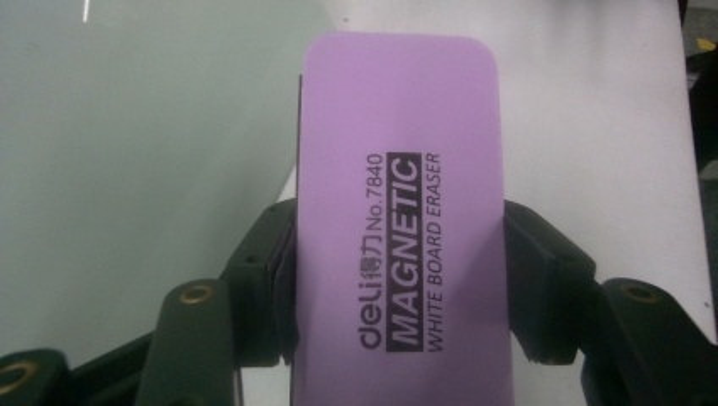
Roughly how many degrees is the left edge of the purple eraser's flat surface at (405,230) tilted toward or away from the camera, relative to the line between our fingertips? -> 3° toward
